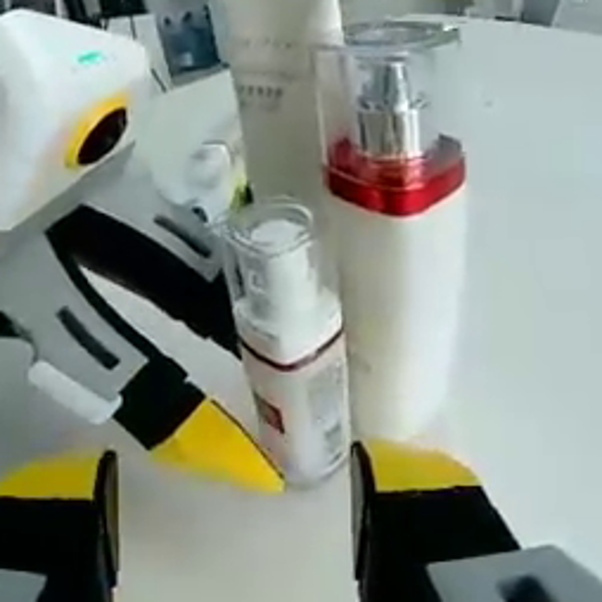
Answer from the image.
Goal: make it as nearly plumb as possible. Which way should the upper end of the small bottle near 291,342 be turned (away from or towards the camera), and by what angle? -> turn it towards the camera by 6°
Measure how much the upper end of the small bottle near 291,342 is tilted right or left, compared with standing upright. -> left by 2°
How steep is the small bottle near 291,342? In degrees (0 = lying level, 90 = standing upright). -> 83°
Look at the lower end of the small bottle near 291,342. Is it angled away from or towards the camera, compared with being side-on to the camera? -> away
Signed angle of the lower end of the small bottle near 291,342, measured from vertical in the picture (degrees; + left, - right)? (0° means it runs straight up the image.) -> -12
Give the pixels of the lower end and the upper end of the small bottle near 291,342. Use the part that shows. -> 320,482 and 261,200
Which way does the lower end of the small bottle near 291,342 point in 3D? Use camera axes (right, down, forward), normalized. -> [0.16, 0.82, 0.55]
